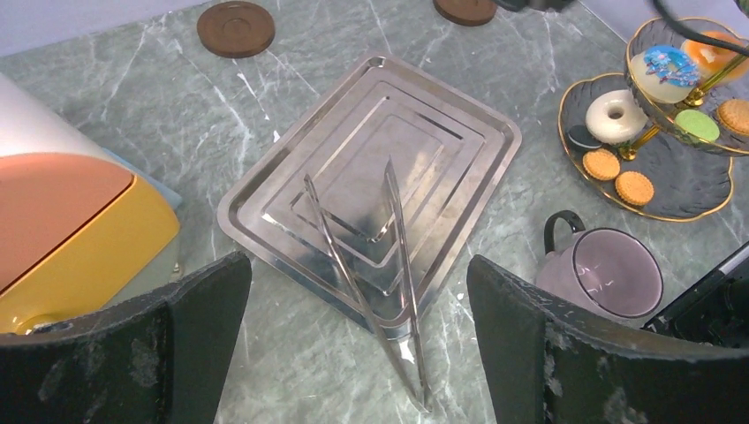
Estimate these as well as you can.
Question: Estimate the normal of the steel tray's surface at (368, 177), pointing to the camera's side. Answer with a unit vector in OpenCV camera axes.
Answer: x=0.10, y=-0.44, z=-0.89

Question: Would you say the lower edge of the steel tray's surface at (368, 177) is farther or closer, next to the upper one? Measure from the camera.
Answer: closer

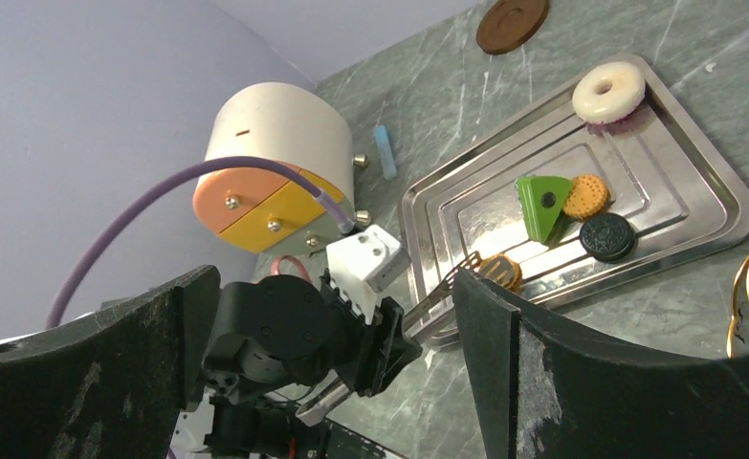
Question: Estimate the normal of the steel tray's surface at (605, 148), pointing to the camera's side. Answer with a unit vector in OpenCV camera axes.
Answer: x=-0.67, y=-0.37, z=-0.64

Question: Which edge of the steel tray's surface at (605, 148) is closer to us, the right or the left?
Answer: the right edge

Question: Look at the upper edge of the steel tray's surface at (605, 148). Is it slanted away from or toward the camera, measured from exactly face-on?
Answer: away from the camera

